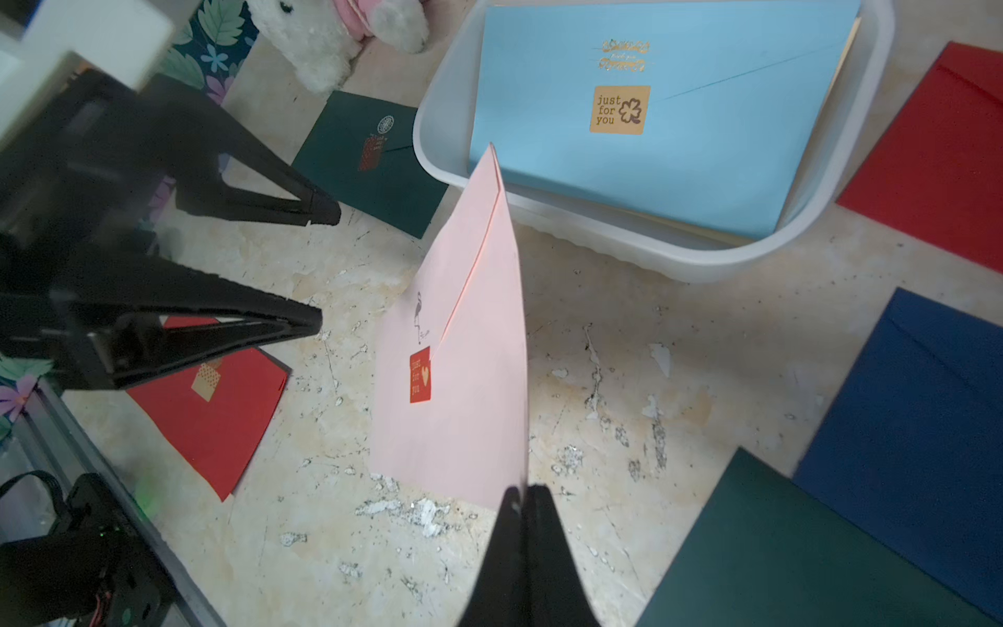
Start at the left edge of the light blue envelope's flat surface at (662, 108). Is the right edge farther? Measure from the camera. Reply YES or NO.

NO

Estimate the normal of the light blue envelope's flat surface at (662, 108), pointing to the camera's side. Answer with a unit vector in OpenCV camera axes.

(-0.52, 0.20, -0.83)

